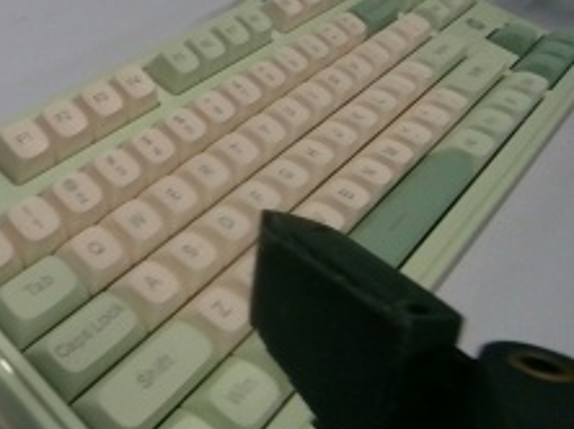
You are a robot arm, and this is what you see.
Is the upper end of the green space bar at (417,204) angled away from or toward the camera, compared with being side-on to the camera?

Away

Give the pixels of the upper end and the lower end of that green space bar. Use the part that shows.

(465,153) and (373,252)

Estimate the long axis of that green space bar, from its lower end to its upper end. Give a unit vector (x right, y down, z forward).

(0.48, -0.45, 0.76)

